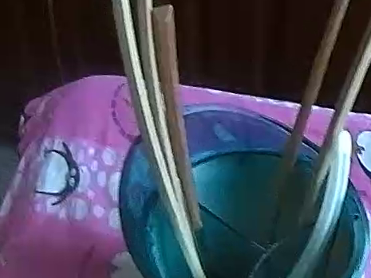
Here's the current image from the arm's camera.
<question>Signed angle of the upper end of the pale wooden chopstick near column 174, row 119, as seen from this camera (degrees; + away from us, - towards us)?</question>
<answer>-13</answer>
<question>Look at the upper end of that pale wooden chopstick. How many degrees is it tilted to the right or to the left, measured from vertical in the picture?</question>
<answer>to the left by 9°</answer>
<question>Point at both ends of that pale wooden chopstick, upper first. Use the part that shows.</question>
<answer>column 162, row 5 and column 197, row 232</answer>
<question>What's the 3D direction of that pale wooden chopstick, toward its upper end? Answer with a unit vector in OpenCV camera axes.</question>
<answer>[-0.18, -0.95, -0.25]</answer>
